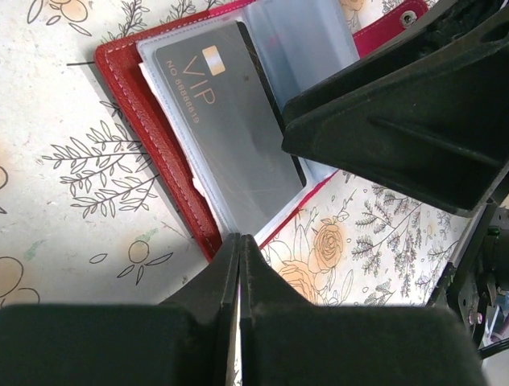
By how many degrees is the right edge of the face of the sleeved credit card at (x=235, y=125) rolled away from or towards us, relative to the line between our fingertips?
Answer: 42° away from us
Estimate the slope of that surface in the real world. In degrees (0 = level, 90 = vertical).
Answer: 3°
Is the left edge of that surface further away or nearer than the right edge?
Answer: nearer
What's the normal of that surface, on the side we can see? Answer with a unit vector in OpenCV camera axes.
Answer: (0.69, -0.05, -0.72)
